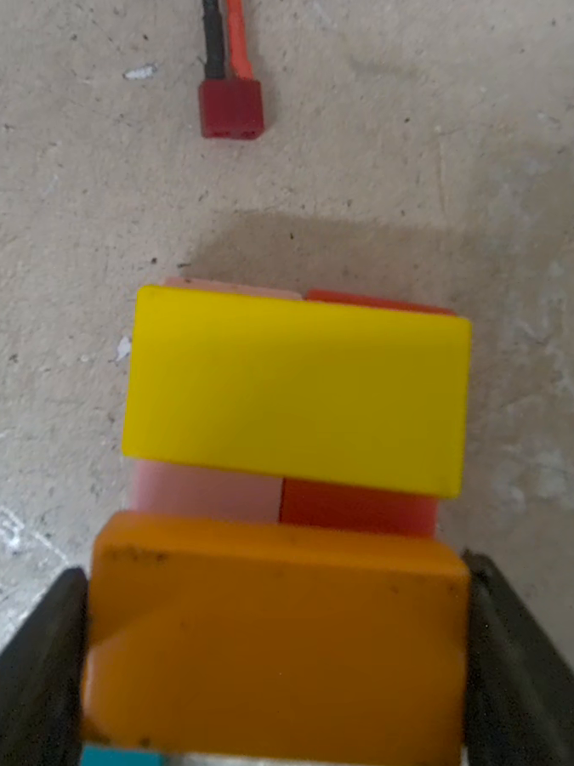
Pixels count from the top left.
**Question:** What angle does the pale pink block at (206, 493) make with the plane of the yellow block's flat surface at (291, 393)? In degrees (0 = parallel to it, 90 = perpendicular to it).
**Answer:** 1 deg.

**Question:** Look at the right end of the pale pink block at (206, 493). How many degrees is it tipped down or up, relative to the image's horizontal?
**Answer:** 7 deg down.

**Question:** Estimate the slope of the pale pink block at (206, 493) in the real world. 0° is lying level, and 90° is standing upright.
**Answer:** 0 deg.

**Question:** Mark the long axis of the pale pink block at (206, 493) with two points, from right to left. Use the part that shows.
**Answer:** (281, 503) and (131, 484)

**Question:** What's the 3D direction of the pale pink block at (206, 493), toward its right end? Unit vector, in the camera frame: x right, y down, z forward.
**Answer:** (1.00, 0.10, 0.00)

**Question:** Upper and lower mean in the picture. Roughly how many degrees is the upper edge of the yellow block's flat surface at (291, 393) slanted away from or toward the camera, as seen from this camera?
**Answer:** 5 deg toward.

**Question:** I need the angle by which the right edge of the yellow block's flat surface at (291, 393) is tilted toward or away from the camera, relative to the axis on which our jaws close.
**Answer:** 3 deg toward.

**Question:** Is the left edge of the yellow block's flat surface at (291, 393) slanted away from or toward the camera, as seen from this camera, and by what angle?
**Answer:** 1 deg toward.

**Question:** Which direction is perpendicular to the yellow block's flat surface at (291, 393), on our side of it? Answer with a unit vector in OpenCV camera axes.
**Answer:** (0.01, 0.08, -1.00)

